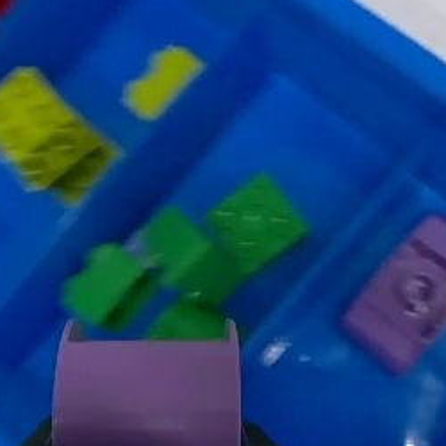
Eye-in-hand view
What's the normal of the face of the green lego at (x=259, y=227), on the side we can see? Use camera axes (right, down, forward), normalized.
x=-0.15, y=-0.25, z=-0.96
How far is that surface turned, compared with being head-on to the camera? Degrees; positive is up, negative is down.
14
